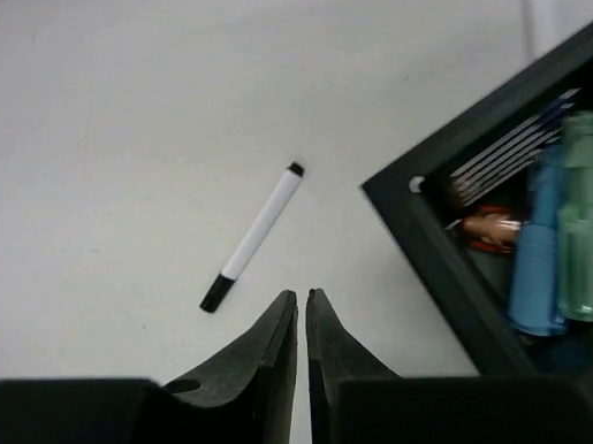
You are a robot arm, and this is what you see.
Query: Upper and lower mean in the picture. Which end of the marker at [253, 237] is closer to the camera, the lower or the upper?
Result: Upper.
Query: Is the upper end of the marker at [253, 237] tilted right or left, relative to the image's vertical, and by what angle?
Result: 33° right.
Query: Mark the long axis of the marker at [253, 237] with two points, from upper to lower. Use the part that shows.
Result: [301, 165] and [205, 311]
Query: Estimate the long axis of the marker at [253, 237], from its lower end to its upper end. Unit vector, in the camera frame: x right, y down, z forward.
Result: (0.55, -0.83, -0.10)
